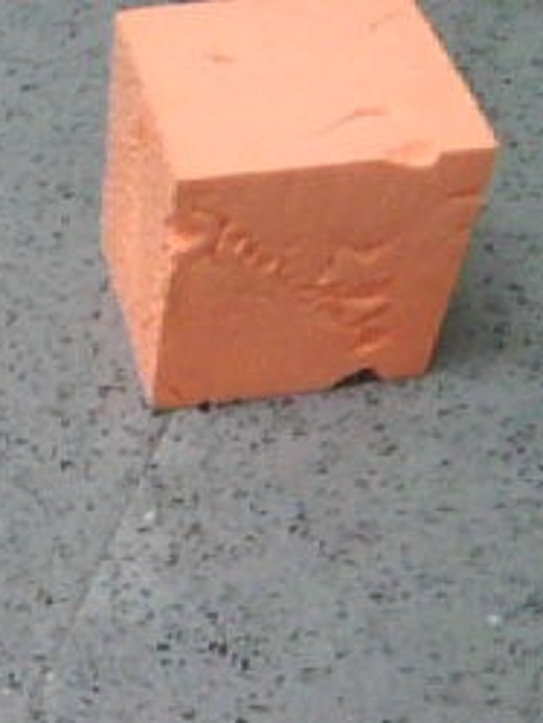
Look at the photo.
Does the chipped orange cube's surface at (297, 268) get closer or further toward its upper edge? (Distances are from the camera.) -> Closer.
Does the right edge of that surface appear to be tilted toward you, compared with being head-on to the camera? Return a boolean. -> False
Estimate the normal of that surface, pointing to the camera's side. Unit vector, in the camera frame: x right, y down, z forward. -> x=0.28, y=0.67, z=-0.69
